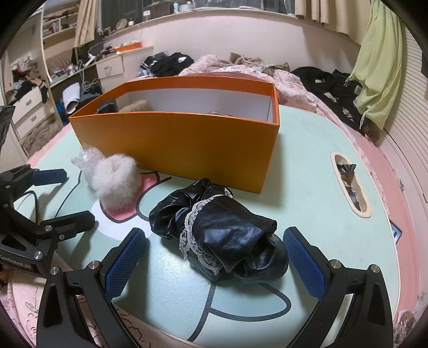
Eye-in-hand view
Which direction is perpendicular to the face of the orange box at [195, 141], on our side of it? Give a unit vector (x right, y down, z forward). (-0.27, 0.71, -0.65)
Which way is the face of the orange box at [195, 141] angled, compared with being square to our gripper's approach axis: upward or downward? down
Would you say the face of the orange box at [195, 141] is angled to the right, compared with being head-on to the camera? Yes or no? no
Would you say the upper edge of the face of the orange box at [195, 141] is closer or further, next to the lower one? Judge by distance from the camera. closer
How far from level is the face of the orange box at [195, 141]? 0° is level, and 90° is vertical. 88°
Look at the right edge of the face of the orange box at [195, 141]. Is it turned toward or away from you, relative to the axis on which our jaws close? toward
